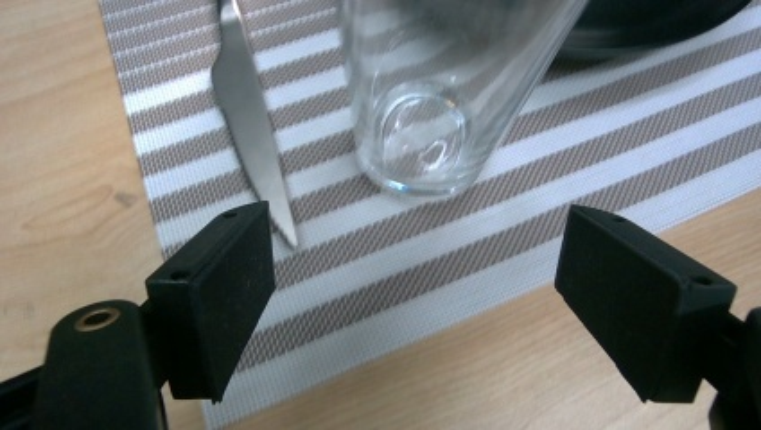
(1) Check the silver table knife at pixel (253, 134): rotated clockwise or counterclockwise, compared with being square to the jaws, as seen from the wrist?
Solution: CCW
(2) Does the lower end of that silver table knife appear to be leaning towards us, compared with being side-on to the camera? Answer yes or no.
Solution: yes
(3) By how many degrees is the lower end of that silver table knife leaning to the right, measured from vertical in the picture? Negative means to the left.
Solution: 16
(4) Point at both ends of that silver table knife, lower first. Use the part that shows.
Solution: (287, 249) and (214, 1)
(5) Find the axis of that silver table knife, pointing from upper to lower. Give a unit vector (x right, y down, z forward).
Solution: [0.35, 0.89, -0.31]
